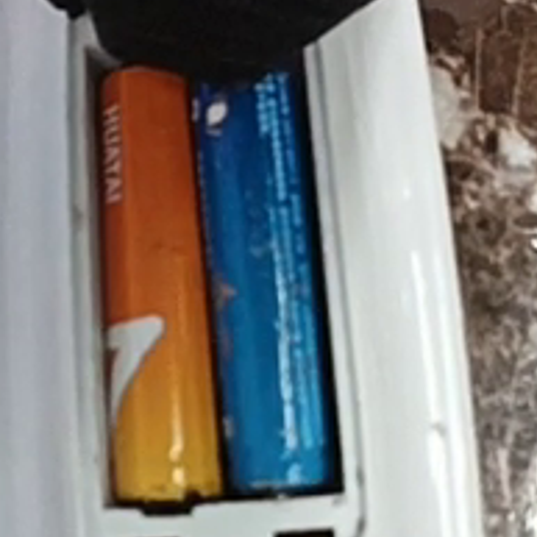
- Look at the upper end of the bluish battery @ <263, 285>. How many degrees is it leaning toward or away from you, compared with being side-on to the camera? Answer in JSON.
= {"direction": "away", "degrees": 13}
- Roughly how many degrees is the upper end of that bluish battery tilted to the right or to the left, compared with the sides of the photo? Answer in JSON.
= {"direction": "left", "degrees": 6}
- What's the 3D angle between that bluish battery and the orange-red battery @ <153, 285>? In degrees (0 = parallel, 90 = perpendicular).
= 1 degree
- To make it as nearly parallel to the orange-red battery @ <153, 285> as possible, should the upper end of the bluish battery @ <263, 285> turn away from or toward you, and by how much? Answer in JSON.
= {"turn": "away", "degrees": 1}
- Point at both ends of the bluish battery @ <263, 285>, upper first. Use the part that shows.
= <240, 77> and <286, 494>
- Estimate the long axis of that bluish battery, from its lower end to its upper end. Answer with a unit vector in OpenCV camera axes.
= x=-0.11, y=-0.97, z=0.24
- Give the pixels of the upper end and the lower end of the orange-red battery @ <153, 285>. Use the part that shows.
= <136, 67> and <173, 502>
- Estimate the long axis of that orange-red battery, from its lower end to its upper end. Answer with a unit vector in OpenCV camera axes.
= x=-0.11, y=-0.96, z=0.25
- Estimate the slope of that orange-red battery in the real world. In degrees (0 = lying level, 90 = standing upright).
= 1 degree
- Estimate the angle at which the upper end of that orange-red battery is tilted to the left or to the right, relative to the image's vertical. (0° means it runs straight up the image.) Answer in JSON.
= {"direction": "left", "degrees": 5}
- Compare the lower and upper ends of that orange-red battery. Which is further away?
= the upper end
